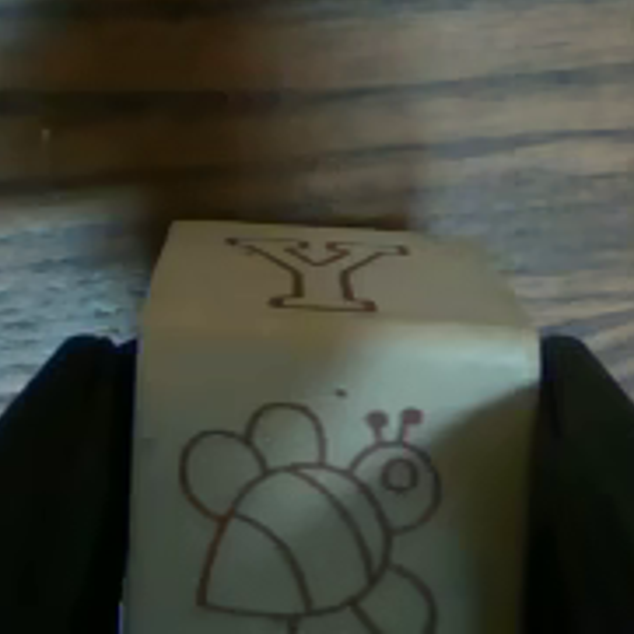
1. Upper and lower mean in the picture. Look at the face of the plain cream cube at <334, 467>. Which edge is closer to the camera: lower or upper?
The upper edge.
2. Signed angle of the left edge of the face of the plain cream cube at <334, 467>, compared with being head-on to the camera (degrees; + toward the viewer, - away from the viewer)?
5
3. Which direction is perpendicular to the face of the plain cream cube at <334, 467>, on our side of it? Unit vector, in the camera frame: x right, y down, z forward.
(0.07, 0.21, -0.97)
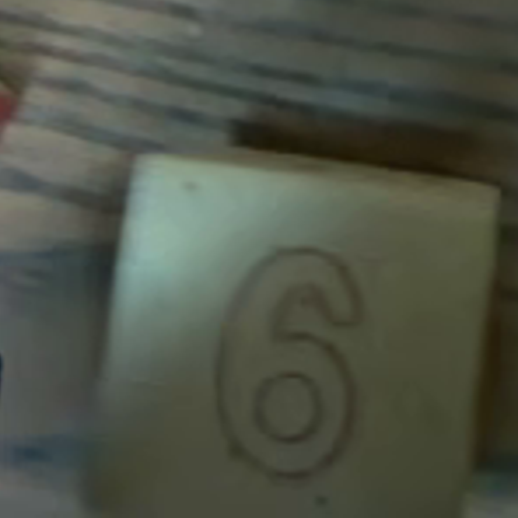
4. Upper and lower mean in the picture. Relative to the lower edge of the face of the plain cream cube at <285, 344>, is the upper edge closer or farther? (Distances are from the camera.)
Closer.
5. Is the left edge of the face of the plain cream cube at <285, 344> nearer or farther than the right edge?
Farther.
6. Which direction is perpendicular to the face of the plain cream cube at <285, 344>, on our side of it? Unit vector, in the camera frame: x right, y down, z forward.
(-0.18, 0.10, -0.98)
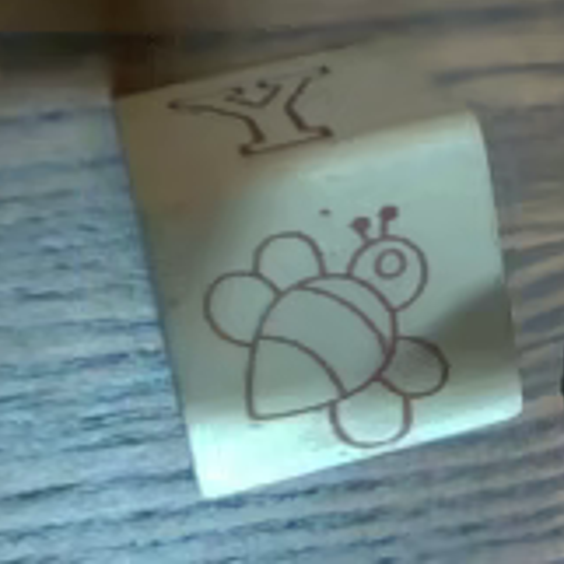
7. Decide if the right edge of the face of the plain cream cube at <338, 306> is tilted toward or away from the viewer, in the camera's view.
Away from the viewer.
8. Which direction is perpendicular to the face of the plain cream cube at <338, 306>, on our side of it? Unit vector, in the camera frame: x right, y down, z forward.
(0.20, 0.41, -0.89)
